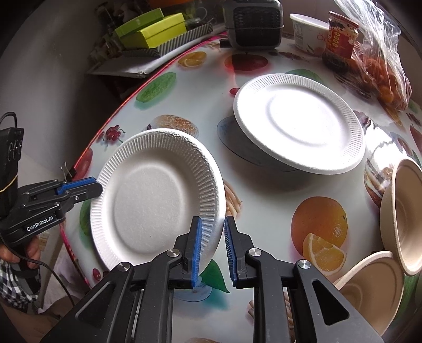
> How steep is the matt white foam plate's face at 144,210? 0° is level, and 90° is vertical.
4°.
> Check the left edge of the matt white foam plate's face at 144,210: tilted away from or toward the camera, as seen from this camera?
Away.
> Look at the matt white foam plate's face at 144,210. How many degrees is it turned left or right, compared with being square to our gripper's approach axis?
15° left.
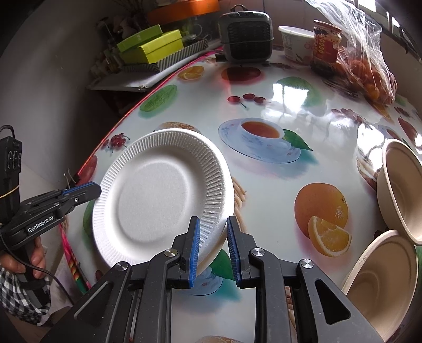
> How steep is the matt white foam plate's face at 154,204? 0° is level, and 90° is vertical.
4°.
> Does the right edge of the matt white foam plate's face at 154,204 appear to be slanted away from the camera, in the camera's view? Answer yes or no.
No.
